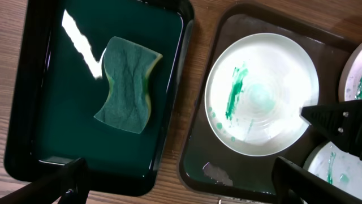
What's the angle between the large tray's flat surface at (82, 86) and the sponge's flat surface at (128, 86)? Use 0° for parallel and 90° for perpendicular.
1°
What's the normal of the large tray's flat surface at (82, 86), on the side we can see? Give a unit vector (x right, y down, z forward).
x=0.13, y=0.12, z=-0.98
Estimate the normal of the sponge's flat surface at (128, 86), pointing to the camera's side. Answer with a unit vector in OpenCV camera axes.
x=0.11, y=0.13, z=-0.99
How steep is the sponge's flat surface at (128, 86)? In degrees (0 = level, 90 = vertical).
1°
